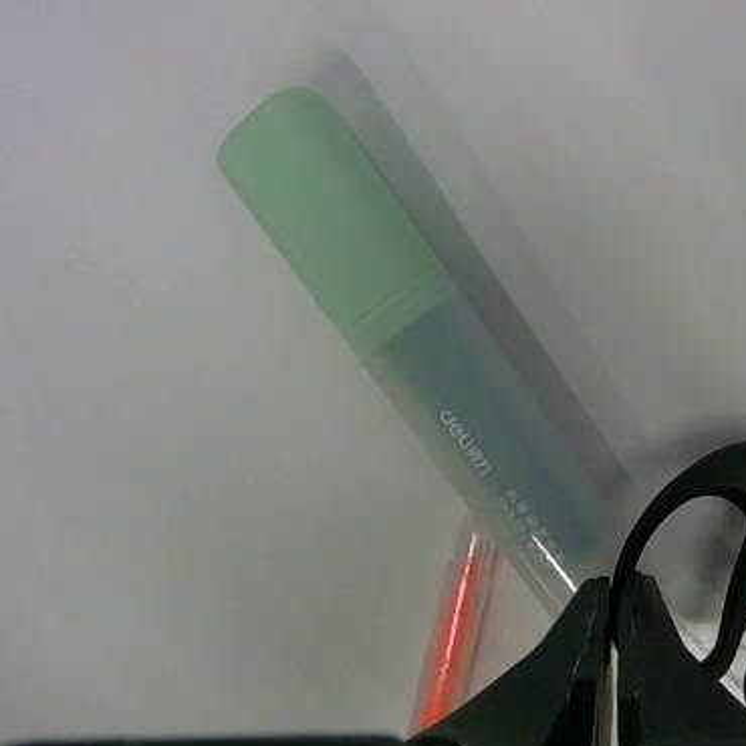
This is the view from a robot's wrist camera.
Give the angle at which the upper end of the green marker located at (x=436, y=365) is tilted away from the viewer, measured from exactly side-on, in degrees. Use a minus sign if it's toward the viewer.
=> 16
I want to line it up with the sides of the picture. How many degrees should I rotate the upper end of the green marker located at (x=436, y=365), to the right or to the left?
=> turn it 36° right
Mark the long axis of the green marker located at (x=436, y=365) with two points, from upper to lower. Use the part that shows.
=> (x=248, y=111) and (x=595, y=579)
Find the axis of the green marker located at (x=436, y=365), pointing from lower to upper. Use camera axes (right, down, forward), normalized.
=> (-0.55, -0.79, 0.28)
